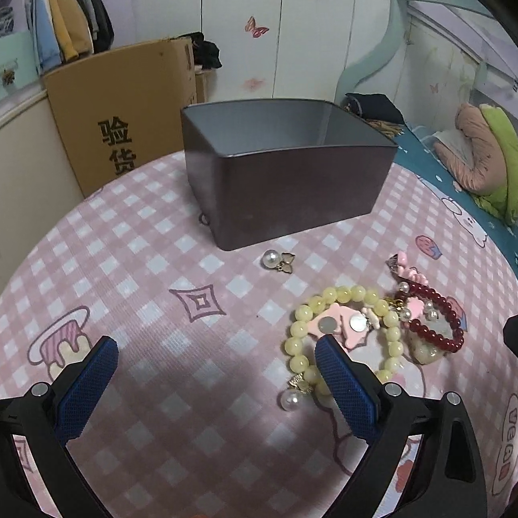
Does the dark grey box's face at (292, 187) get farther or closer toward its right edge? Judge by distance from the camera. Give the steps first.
Normal (right, down, forward): (0.41, 0.74, -0.53)
Result: Farther.
